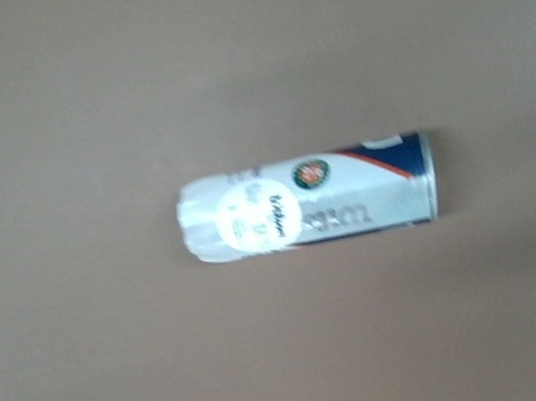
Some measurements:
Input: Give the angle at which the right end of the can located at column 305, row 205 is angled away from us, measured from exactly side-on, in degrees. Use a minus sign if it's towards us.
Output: -8
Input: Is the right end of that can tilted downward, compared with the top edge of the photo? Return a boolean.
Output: false
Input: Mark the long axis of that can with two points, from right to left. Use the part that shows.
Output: column 435, row 175 and column 181, row 234
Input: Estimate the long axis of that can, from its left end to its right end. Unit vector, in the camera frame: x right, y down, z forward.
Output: [0.95, -0.22, -0.20]
